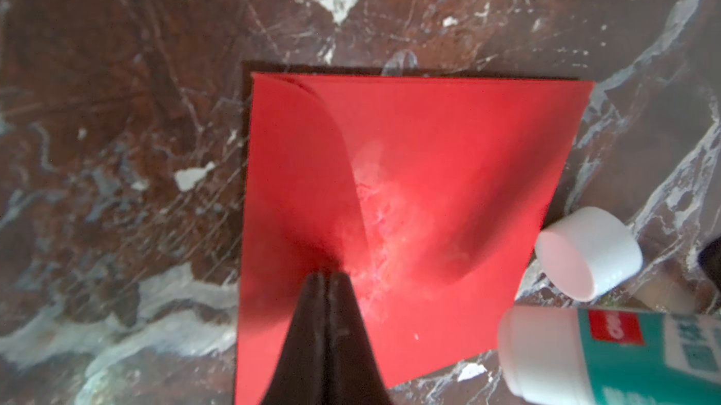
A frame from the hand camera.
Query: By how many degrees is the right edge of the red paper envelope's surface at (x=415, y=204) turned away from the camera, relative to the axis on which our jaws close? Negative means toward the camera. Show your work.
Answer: Normal (right, down, forward): x=0.44, y=0.55, z=-0.71
Line between the fingertips: x=1.00, y=-0.02, z=0.09
Result: 21
